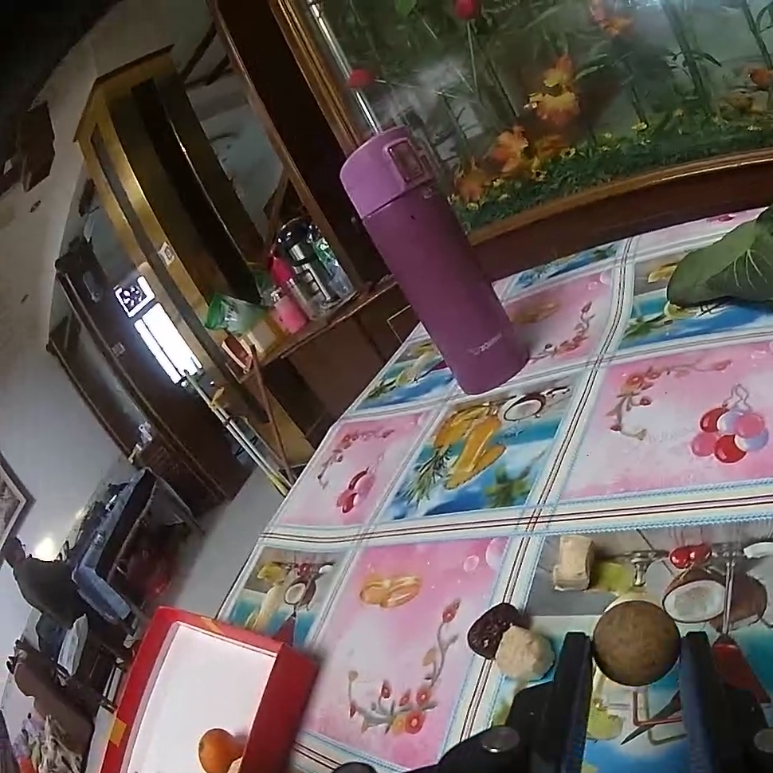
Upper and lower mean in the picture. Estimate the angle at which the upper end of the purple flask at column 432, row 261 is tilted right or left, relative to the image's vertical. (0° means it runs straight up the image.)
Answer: Left by 29 degrees.
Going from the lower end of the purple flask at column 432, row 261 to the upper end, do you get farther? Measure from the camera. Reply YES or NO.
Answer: NO
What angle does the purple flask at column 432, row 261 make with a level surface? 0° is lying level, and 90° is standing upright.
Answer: 87 degrees.
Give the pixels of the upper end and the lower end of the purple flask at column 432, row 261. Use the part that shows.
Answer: column 368, row 140 and column 501, row 384
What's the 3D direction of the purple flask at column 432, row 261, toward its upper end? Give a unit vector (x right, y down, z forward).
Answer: (-0.57, -0.75, -0.33)
